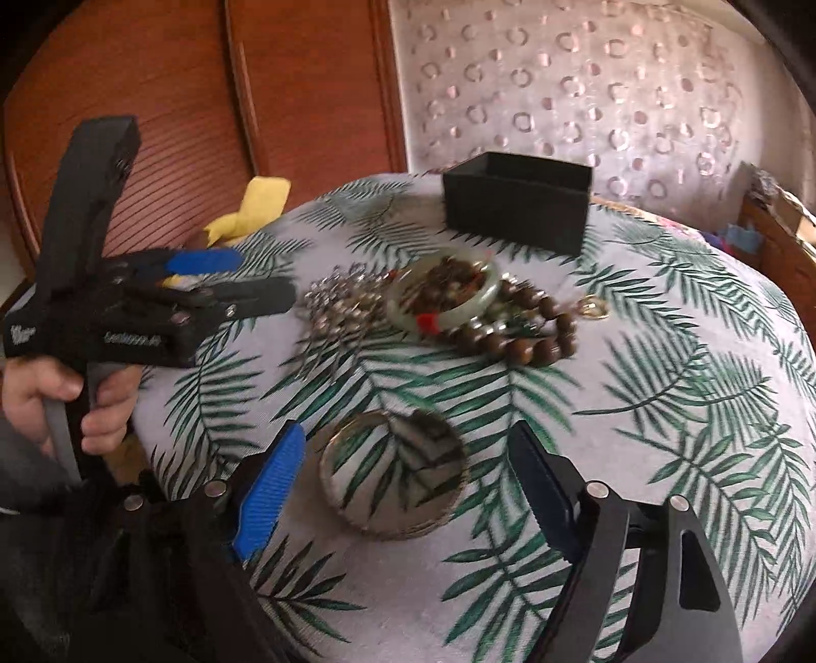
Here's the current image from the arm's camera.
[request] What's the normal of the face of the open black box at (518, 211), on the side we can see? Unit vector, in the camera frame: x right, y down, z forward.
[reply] (-0.51, 0.63, -0.58)
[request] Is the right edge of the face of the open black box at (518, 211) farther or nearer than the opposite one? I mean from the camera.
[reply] Nearer.
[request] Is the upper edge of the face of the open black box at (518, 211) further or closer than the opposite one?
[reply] Closer.
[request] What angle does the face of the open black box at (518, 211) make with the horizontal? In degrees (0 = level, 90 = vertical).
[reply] 89°.
